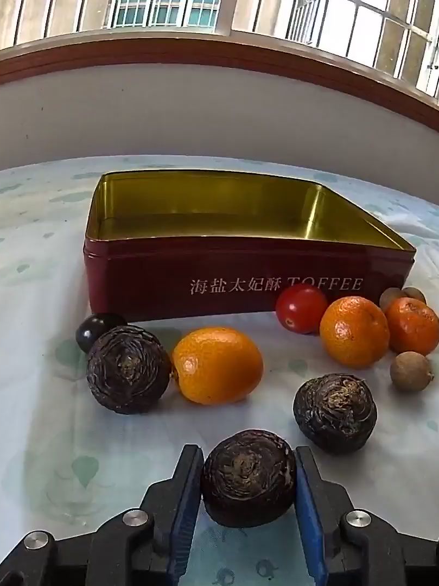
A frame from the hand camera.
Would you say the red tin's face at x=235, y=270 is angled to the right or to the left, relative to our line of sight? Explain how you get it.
Normal (right, down, forward): x=0.25, y=0.52, z=-0.82
Result: to the right

